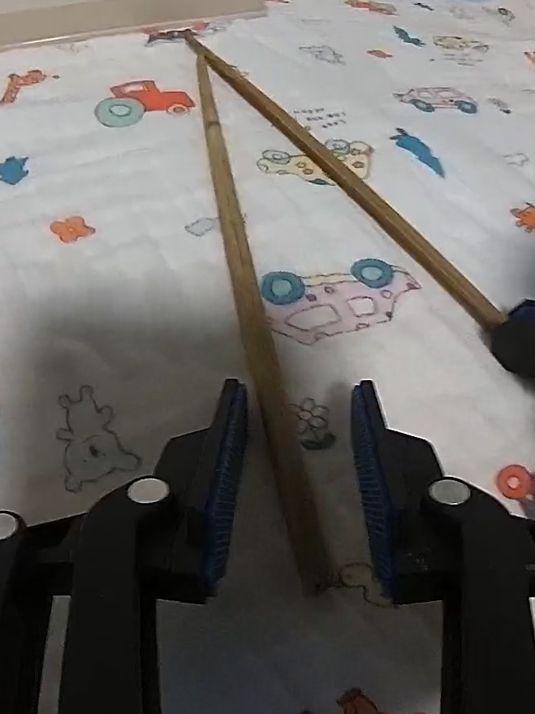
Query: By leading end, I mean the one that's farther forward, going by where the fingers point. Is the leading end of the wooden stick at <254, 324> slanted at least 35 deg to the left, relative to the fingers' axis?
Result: nope
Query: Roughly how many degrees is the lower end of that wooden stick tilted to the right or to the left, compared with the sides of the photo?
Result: to the right by 13 deg
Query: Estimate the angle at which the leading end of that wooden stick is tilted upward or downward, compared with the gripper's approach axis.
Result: upward by 37 deg
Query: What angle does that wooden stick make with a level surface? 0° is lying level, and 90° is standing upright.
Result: 0 deg
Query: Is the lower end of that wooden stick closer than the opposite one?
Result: yep
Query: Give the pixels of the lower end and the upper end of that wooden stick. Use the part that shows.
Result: <321, 592> and <199, 52>
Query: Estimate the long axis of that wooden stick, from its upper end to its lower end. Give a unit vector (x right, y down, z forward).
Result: x=0.20, y=0.86, z=-0.47
